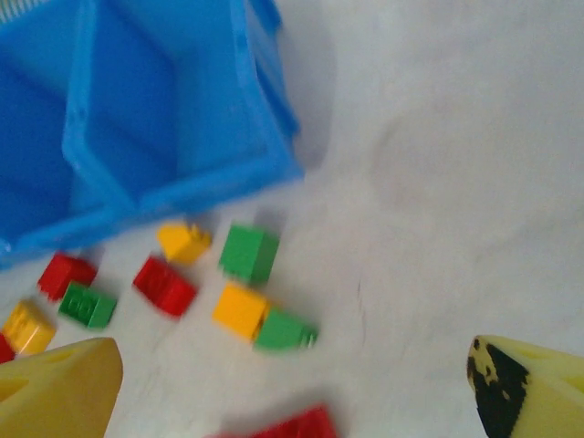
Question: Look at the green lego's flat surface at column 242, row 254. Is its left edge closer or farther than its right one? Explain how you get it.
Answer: Normal (right, down, forward): x=-0.33, y=-0.31, z=-0.89
Result: farther

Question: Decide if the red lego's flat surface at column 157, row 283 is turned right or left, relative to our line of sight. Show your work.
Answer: Normal (right, down, forward): x=-0.37, y=-0.31, z=-0.88
Result: left

